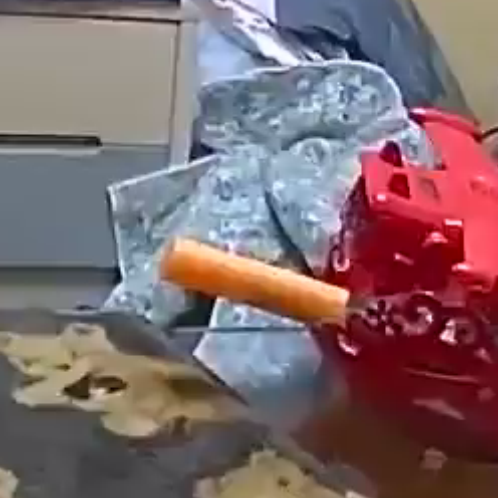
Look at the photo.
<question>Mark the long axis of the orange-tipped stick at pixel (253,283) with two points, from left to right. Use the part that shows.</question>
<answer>(159,256) and (346,310)</answer>
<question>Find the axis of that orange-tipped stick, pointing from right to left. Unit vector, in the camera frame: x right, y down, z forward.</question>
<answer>x=-0.95, y=-0.26, z=-0.16</answer>
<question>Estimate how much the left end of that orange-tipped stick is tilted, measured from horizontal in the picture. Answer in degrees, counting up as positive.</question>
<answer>16</answer>
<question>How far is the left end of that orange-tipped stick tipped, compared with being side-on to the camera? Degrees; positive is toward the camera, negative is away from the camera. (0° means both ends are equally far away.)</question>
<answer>10</answer>
